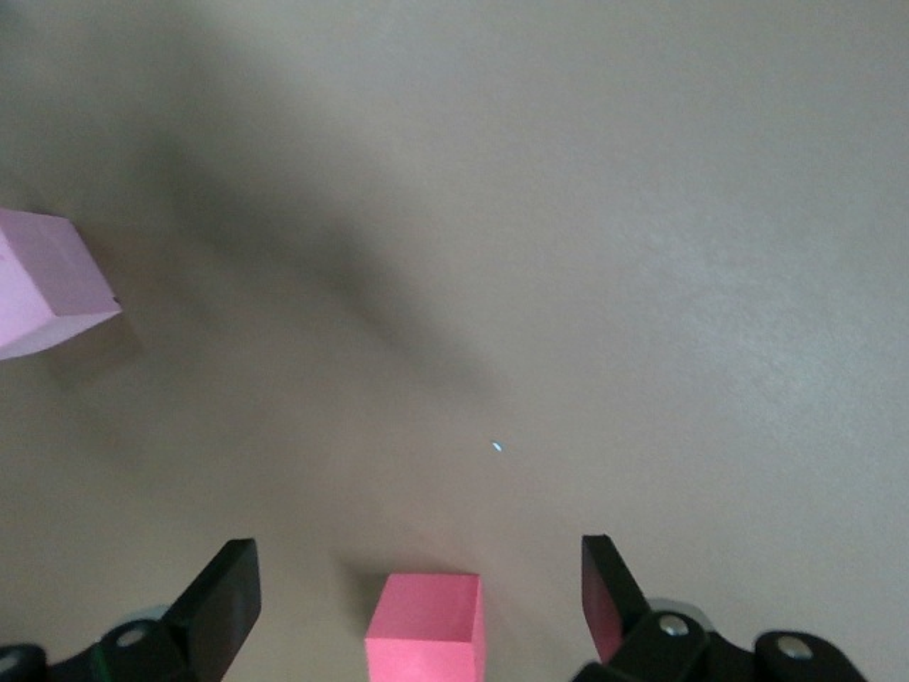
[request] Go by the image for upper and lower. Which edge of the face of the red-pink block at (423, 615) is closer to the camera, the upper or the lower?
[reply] the lower edge
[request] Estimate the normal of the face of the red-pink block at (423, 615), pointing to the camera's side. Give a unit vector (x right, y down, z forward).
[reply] [-0.05, -0.99, -0.14]
